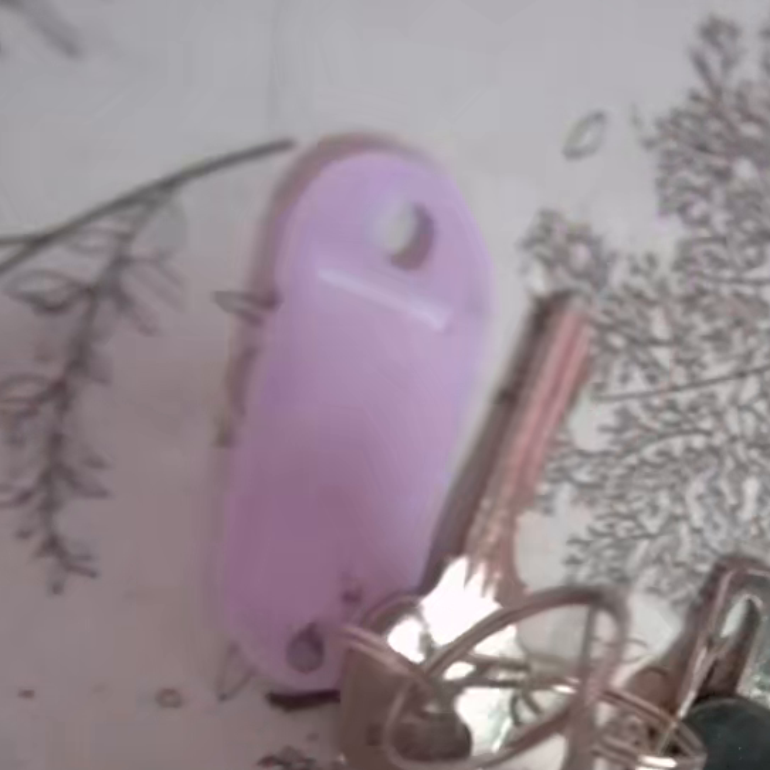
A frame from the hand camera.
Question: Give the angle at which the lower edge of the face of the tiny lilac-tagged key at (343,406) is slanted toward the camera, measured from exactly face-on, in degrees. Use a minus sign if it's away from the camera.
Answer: -3

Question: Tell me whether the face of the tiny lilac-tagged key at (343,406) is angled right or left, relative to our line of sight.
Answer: Right.

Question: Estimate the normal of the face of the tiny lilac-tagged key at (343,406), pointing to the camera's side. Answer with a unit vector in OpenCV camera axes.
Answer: [0.36, 0.03, -0.93]

